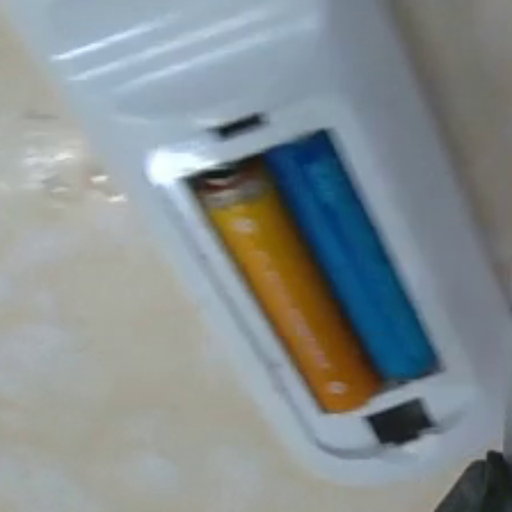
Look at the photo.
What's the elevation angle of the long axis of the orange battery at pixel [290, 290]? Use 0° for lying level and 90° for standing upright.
2 degrees

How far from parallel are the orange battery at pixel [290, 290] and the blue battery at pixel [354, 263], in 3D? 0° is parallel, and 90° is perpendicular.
2 degrees

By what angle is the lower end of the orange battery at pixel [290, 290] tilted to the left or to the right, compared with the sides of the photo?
30 degrees to the right

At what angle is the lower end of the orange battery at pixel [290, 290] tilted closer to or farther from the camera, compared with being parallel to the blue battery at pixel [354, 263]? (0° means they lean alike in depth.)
1 degree farther from the camera

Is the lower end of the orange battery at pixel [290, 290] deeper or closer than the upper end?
deeper

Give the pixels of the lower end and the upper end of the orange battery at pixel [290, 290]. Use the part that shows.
[358, 407] and [218, 166]

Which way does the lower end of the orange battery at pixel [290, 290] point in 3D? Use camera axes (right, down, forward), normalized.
[0.43, 0.78, 0.45]

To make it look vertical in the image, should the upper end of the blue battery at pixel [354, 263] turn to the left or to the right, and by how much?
turn it 27 degrees to the right

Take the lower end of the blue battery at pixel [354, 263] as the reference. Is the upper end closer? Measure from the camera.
yes

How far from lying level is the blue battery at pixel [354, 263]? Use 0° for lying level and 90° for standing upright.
0 degrees

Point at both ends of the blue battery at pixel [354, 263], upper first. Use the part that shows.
[292, 141] and [414, 380]

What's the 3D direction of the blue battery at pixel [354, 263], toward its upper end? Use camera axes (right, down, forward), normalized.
[-0.43, -0.80, -0.43]

